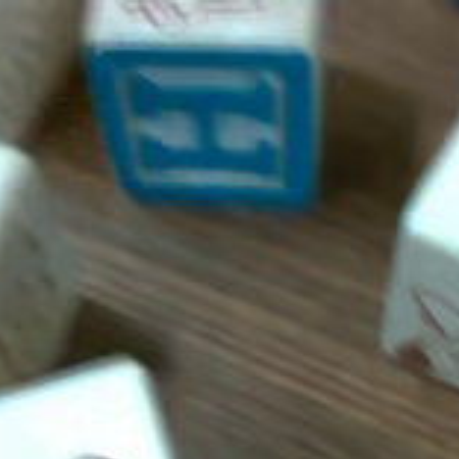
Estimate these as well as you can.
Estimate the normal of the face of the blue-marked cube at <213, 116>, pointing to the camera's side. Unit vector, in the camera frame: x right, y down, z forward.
x=-0.10, y=0.75, z=-0.65
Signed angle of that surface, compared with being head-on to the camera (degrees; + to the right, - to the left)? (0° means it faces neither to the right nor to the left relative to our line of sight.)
-9
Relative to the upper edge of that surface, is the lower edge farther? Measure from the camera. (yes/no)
yes
